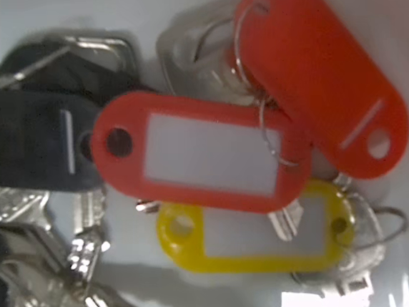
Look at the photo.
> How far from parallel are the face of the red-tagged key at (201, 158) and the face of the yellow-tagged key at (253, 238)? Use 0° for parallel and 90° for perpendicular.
4 degrees
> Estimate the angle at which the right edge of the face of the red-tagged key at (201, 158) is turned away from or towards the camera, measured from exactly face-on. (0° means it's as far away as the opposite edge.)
away by 2 degrees
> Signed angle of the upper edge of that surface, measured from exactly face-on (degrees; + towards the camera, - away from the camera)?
8
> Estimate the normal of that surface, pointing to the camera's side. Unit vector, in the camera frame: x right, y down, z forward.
x=0.05, y=0.13, z=-0.99
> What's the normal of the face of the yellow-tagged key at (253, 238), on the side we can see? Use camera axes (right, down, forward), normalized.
x=-0.01, y=0.17, z=-0.99
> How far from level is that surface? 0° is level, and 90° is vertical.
1 degree
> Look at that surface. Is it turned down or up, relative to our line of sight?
down
